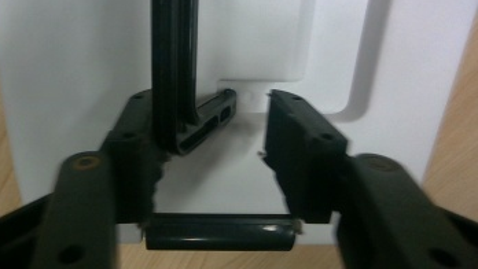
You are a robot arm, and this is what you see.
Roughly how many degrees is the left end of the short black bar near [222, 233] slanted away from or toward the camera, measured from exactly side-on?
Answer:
5° toward
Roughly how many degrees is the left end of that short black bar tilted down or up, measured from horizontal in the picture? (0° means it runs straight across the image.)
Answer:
0°
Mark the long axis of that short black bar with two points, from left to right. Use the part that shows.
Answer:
[148, 233] and [301, 232]
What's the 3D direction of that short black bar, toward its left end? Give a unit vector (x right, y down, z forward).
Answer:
(-0.99, 0.02, -0.15)
